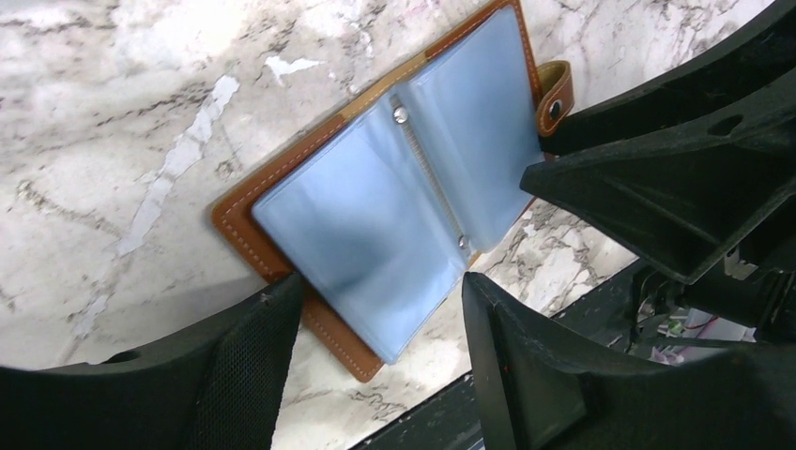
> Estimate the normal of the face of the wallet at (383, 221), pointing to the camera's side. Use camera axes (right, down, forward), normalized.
x=0.56, y=0.23, z=-0.79
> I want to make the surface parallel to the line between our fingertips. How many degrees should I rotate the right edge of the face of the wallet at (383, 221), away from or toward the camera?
turn it toward the camera by 34 degrees
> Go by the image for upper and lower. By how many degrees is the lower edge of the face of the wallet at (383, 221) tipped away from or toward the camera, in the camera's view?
away from the camera by 15 degrees
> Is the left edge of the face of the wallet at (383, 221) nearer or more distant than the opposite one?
nearer
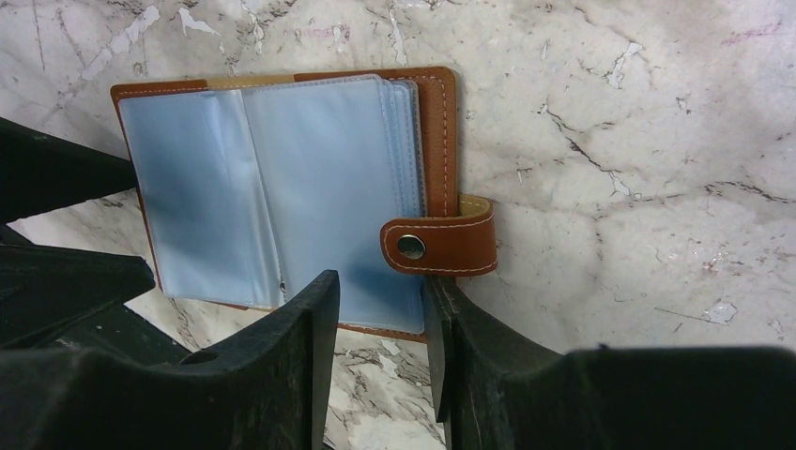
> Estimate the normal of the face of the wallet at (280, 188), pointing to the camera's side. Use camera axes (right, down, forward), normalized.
x=-0.37, y=0.33, z=-0.87
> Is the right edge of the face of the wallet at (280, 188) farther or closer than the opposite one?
closer
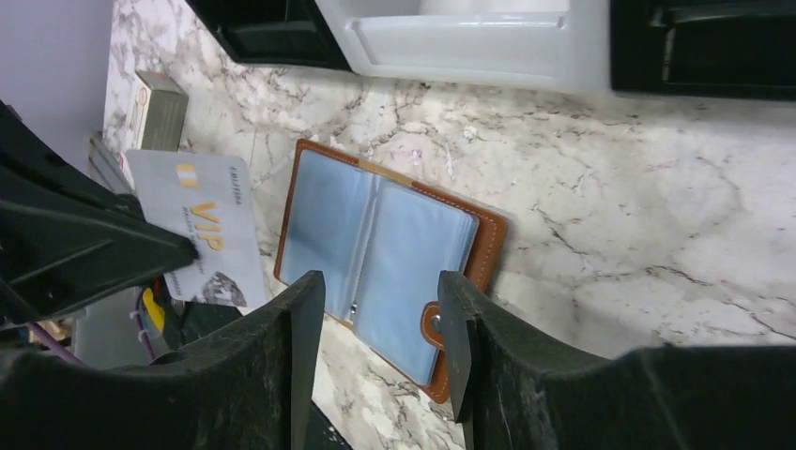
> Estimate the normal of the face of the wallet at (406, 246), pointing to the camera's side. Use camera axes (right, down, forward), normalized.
x=-0.63, y=0.02, z=-0.78
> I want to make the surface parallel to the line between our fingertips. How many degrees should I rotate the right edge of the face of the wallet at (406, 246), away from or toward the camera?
turn it away from the camera by 39 degrees
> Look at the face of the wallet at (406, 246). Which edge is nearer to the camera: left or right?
the right edge
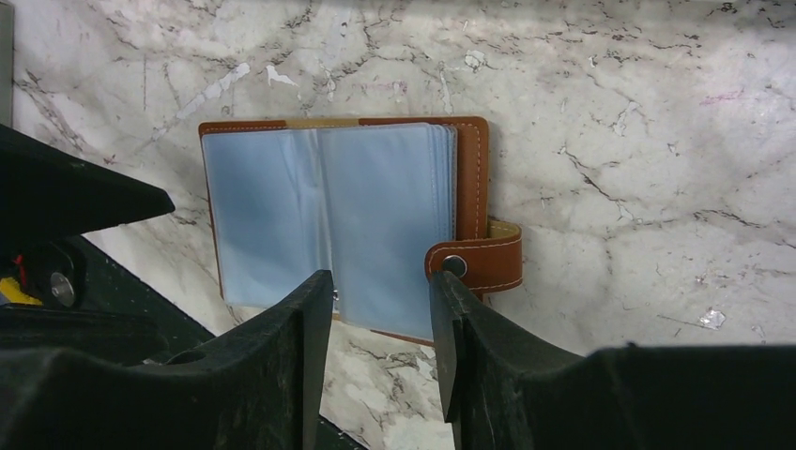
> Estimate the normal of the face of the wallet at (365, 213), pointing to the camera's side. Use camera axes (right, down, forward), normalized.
x=-0.44, y=0.24, z=-0.86
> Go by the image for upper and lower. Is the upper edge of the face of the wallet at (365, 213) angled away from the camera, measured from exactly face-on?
no
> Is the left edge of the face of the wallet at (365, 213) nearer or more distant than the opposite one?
more distant
